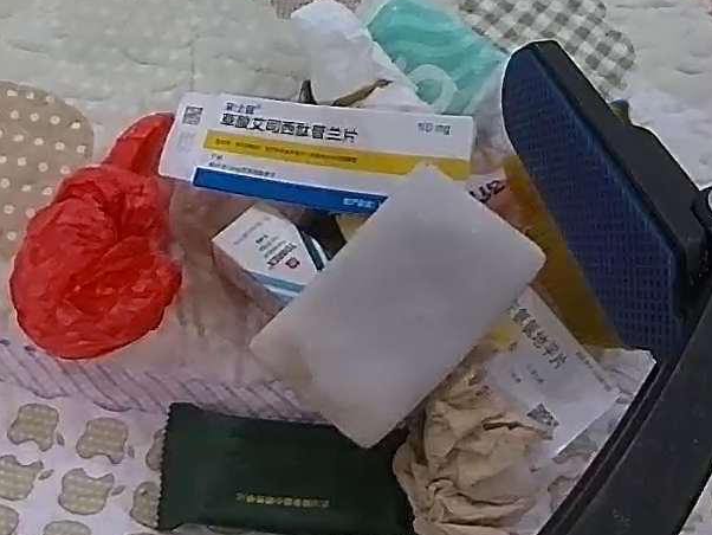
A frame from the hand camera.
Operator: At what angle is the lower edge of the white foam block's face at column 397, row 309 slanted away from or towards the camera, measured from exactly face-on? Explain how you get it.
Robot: Normal (right, down, forward): (-0.05, 0.00, -1.00)
Result: 3° away
